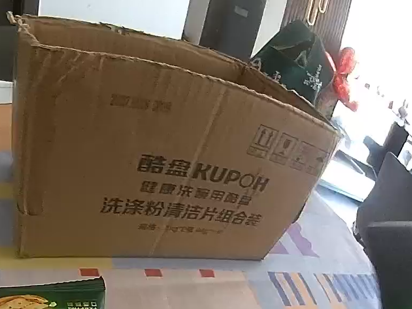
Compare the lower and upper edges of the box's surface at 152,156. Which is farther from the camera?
the lower edge
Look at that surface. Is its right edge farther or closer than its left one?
farther
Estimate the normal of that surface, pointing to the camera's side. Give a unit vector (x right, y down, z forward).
(0.41, 0.53, -0.74)
